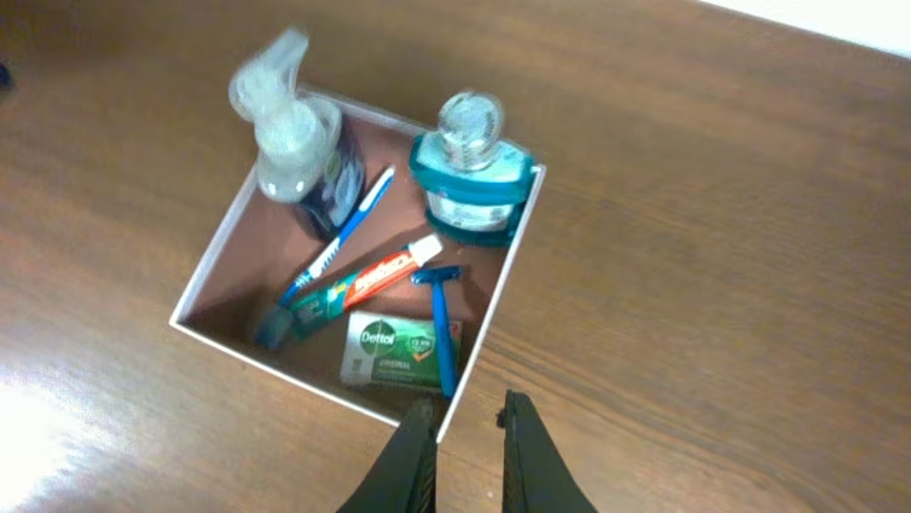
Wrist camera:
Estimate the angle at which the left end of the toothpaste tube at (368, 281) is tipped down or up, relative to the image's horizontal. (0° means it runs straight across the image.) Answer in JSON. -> {"direction": "down", "degrees": 29}
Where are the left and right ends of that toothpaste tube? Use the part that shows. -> (291, 324) and (440, 241)
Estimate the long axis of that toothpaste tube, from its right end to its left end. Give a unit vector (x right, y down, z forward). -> x=-0.88, y=0.48, z=-0.03
